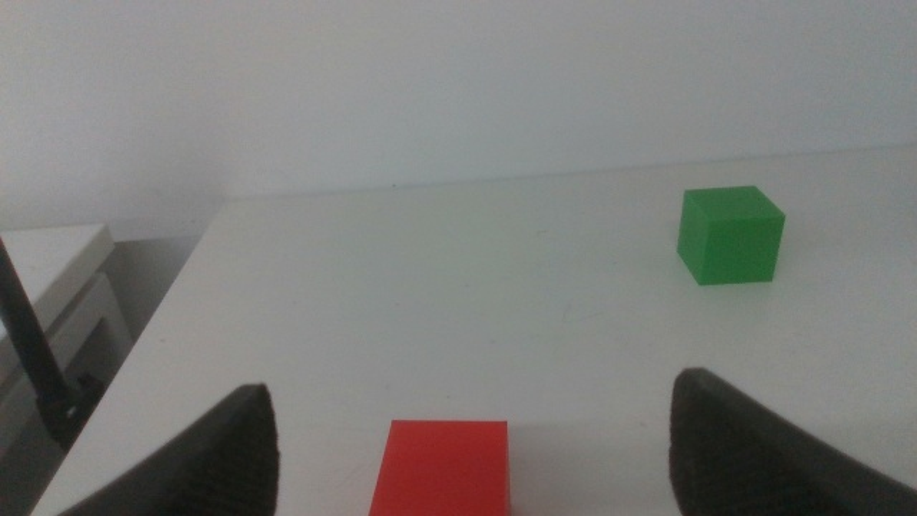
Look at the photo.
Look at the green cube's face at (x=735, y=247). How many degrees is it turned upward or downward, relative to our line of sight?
33 deg downward
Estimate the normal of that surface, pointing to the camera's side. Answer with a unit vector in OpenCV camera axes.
(-0.01, 0.53, -0.85)
